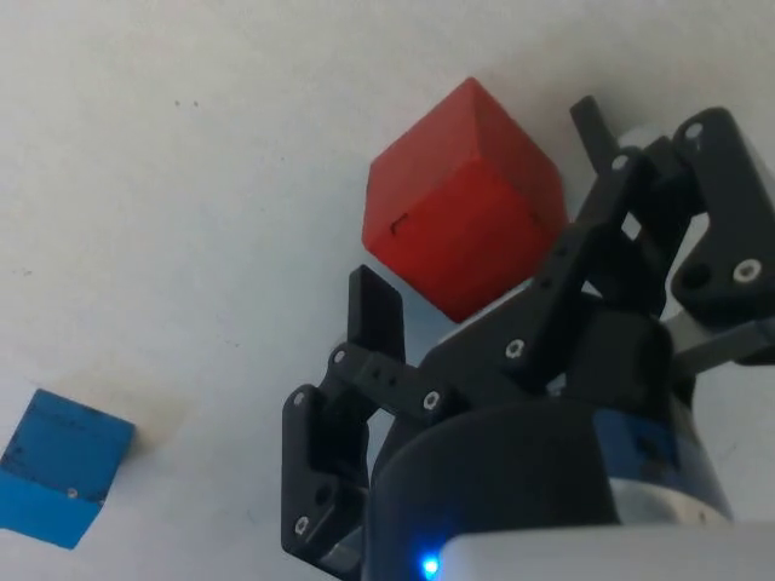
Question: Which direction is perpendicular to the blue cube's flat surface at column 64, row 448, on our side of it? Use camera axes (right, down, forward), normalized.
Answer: [0.52, -0.64, -0.56]

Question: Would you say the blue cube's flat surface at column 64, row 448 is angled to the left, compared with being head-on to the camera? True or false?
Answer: false

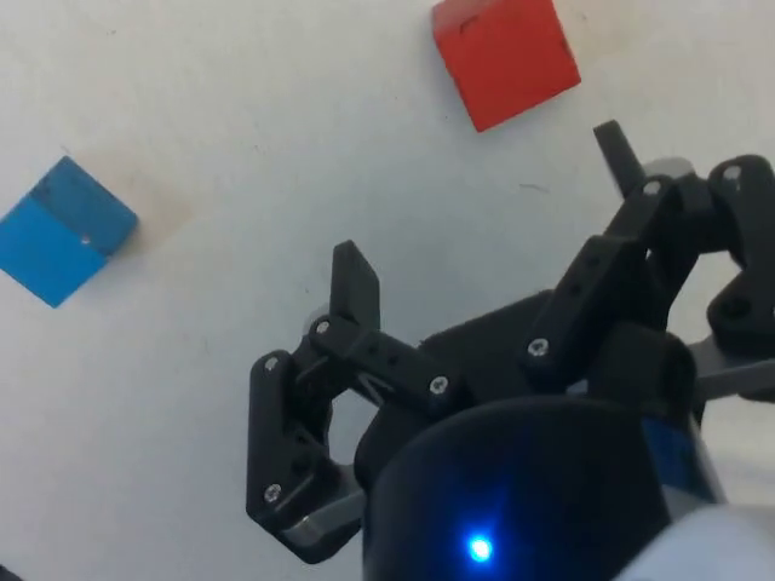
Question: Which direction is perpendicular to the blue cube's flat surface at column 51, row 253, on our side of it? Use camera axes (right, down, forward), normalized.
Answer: [-0.02, 0.54, -0.84]

